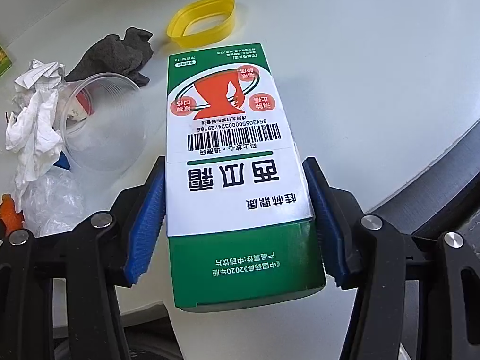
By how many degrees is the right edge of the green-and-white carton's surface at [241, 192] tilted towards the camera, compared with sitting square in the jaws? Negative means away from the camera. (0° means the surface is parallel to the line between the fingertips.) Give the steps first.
Normal (right, down, forward): [-0.03, -0.42, -0.91]
Line between the fingertips: [1.00, 0.00, 0.02]
Result: 3
